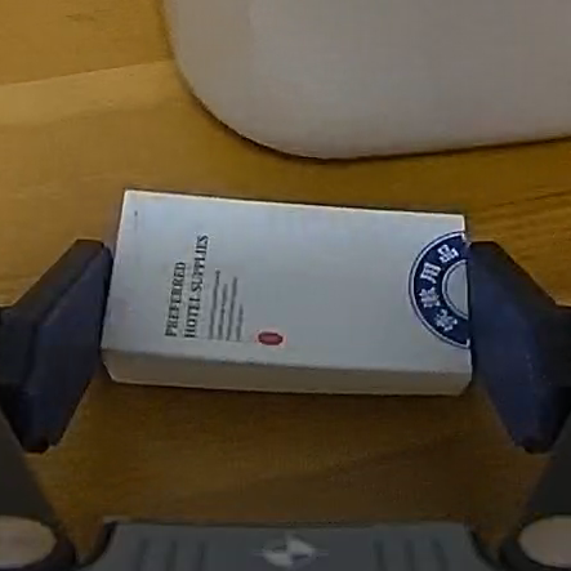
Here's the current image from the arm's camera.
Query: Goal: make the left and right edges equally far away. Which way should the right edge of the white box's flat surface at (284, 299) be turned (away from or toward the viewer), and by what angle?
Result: turn it away from the viewer by 1°
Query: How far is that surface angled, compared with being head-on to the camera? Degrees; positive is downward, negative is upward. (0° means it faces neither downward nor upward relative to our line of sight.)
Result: -19
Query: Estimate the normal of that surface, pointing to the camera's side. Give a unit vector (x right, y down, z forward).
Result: (-0.02, -0.35, -0.94)
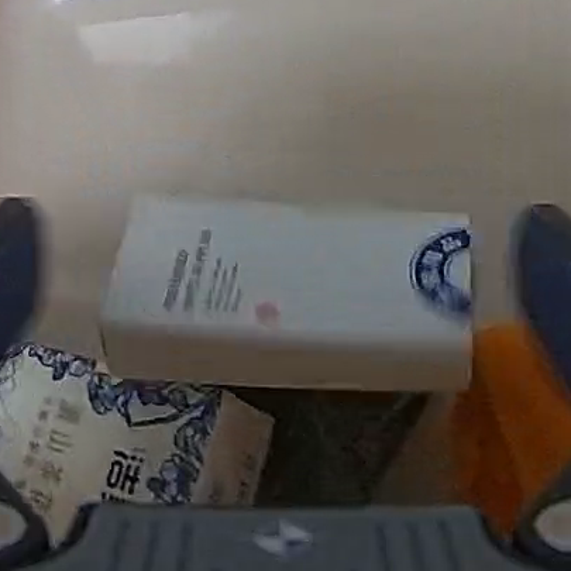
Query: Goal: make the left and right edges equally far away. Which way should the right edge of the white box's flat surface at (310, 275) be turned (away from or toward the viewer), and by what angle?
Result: turn it away from the viewer by 1°
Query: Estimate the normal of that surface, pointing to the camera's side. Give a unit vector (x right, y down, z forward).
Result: (-0.03, -0.47, -0.88)
